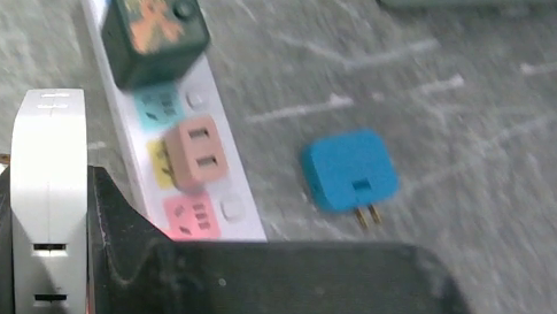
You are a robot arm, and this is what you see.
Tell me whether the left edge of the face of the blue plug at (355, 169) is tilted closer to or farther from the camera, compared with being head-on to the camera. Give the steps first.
Normal (right, down, forward): x=0.46, y=-0.21, z=-0.86
Result: Closer.
